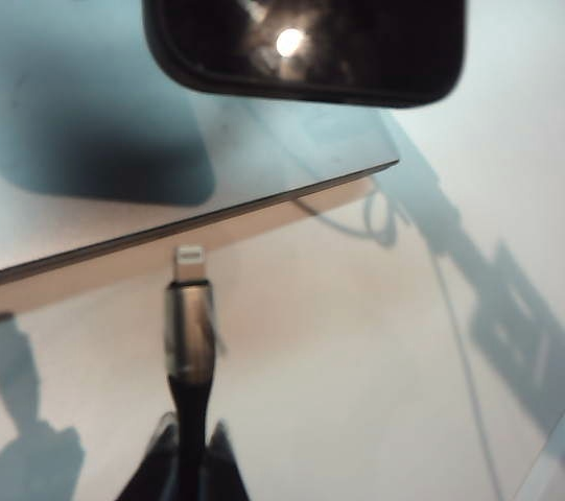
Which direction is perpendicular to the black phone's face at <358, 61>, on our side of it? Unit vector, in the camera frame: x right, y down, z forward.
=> x=0.40, y=0.15, z=-0.90
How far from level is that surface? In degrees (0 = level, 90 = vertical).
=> 33°
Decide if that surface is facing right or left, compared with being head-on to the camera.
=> right
